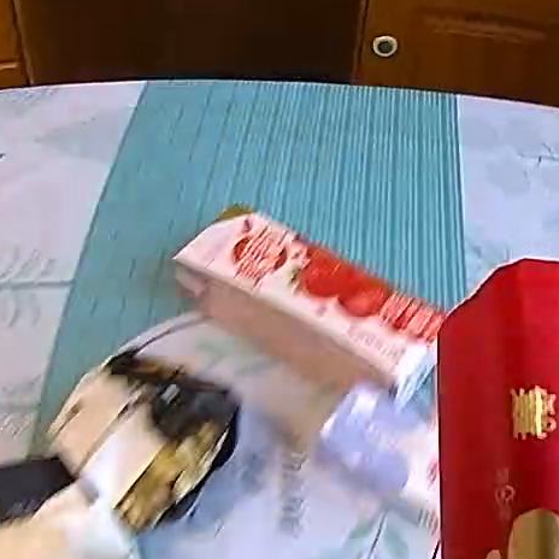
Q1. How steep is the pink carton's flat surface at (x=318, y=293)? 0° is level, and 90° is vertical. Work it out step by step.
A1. Normal (right, down, forward): (-0.02, -0.66, -0.75)
Up: (-0.02, -0.63, -0.78)
Result: 2°.

